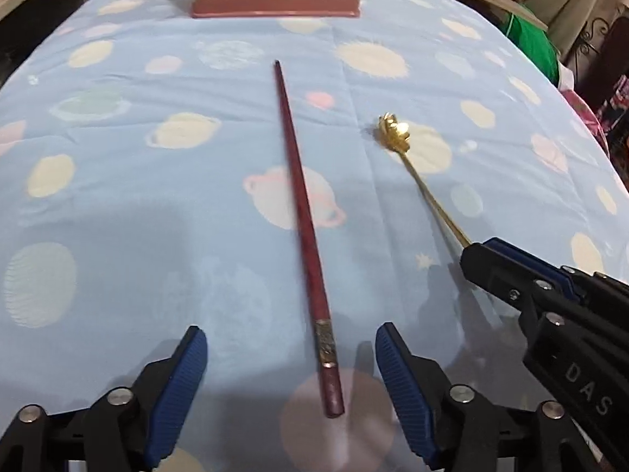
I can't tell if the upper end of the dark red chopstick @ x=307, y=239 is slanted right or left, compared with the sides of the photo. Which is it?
Left
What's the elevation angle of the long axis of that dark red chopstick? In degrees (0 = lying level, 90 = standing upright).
1°
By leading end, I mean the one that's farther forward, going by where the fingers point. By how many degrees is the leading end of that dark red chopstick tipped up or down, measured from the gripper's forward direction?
Up by 45°
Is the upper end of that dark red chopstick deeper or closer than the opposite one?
Deeper
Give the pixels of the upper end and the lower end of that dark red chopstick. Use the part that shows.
x=275, y=60 and x=335, y=418
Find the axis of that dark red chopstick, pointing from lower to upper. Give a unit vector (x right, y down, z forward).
[-0.16, -0.85, 0.50]
